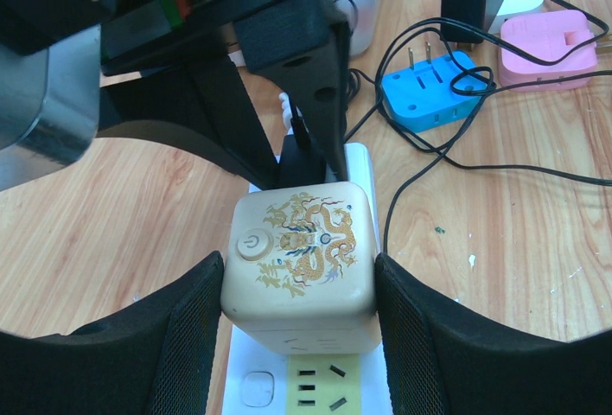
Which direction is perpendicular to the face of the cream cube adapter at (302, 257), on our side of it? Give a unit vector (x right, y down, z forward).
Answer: x=-0.23, y=-0.56, z=-0.80
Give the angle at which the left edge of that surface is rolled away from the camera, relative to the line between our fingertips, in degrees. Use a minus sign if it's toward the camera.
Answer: 13
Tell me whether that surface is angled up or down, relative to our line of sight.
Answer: Up.
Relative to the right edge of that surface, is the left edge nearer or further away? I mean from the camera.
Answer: Further away.
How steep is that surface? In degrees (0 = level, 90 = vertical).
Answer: 3 degrees.
